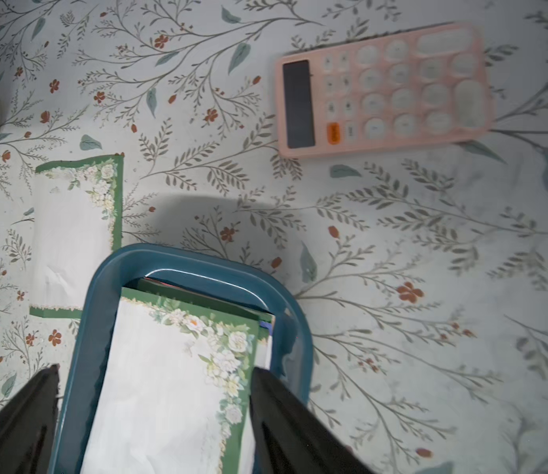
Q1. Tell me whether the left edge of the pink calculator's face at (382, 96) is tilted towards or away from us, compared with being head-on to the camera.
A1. Towards.

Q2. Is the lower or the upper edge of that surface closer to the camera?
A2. Lower.

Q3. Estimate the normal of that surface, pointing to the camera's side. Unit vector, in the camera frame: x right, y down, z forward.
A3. [0.12, -0.11, -0.99]

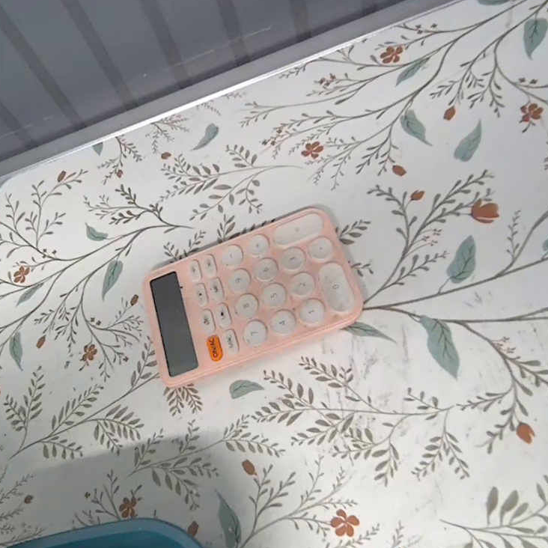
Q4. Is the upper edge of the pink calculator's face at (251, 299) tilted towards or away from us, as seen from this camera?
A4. Away.

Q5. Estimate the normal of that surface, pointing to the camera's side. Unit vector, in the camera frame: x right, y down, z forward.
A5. [-0.17, -0.48, -0.86]

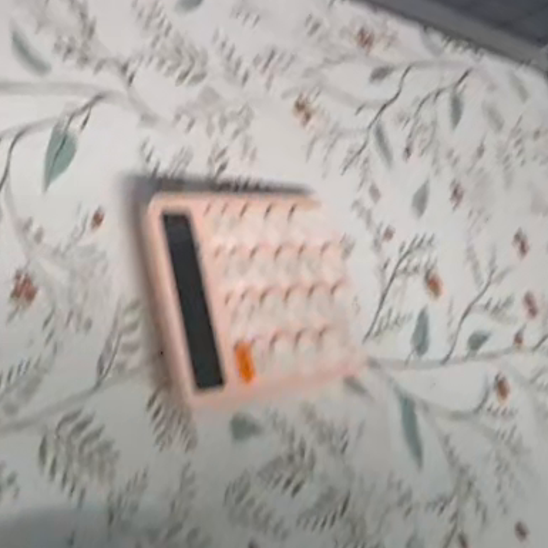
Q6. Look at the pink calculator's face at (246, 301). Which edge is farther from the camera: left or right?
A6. Right.

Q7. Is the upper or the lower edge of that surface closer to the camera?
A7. Lower.

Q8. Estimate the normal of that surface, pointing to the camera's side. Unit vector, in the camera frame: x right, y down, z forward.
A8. [0.77, -0.23, -0.60]

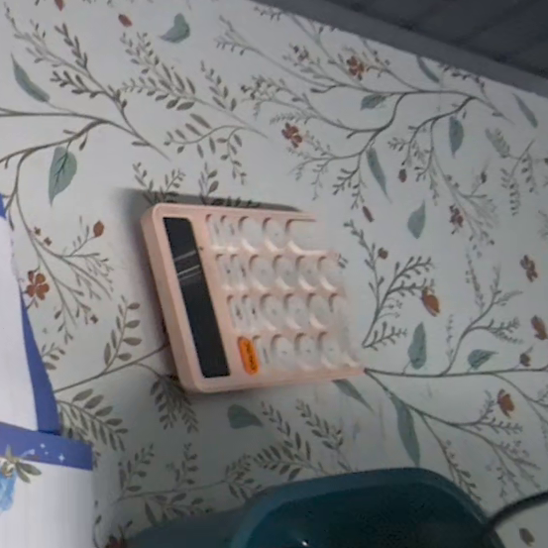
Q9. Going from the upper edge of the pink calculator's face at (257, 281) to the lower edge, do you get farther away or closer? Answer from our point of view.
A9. Closer.

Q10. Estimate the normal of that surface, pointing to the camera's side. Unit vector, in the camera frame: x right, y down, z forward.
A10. [0.82, -0.31, -0.48]

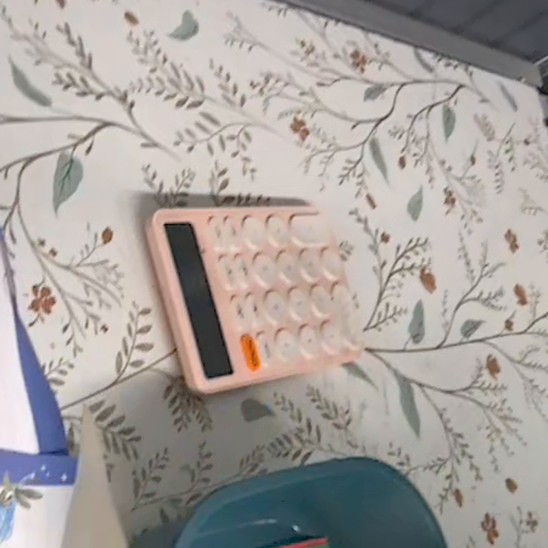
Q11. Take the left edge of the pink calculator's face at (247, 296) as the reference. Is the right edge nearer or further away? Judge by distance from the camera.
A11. Further away.

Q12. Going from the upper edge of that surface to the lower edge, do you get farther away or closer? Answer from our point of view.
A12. Closer.

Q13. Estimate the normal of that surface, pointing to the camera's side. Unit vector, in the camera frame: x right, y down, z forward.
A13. [0.71, -0.33, -0.62]

